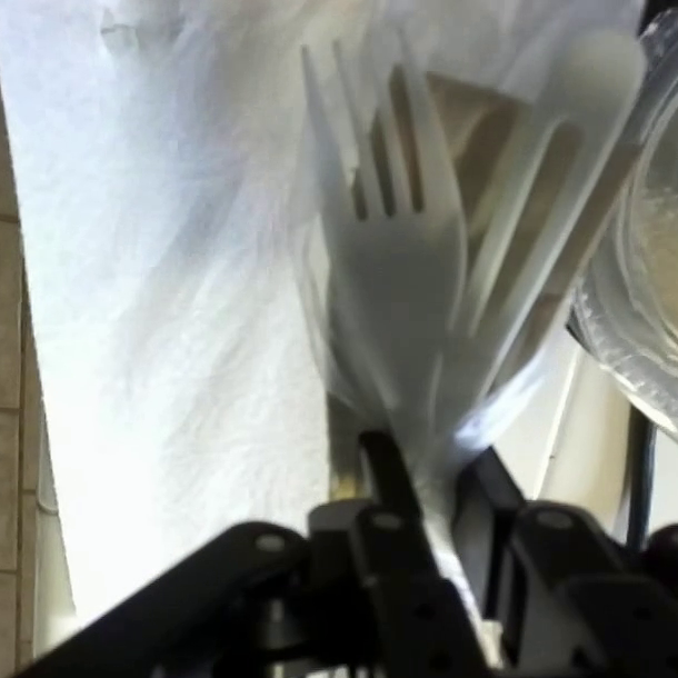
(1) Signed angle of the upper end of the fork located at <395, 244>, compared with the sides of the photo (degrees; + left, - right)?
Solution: 1
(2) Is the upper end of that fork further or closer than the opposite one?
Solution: Further
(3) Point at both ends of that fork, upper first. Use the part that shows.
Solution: <394, 33> and <397, 436>
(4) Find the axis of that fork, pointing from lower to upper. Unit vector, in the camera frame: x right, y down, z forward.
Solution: (-0.01, -0.99, 0.12)
